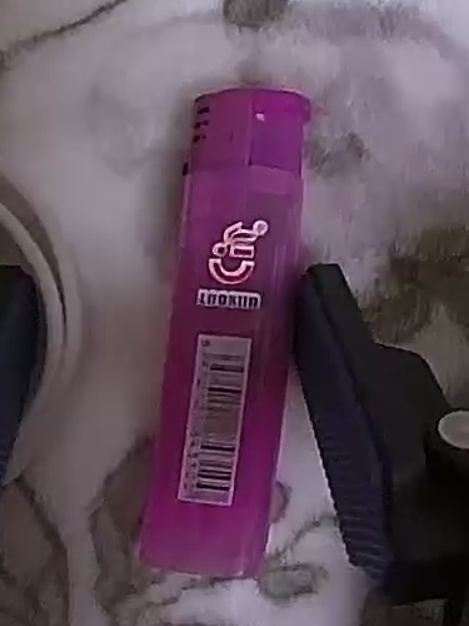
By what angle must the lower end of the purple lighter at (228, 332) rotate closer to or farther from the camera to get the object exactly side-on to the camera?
Turn it farther from the camera by 6°.
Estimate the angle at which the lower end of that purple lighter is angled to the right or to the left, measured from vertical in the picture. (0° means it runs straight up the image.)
To the left by 6°.
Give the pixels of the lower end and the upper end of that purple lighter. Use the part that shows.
(198, 574) and (251, 87)
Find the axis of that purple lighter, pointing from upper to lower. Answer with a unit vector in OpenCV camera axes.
x=-0.10, y=0.99, z=-0.12
